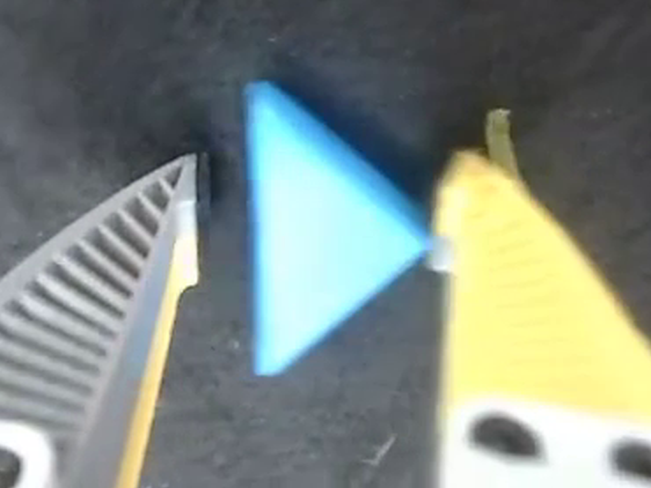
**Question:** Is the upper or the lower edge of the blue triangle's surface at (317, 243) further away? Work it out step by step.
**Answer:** Normal (right, down, forward): x=0.06, y=0.54, z=-0.84
Result: lower

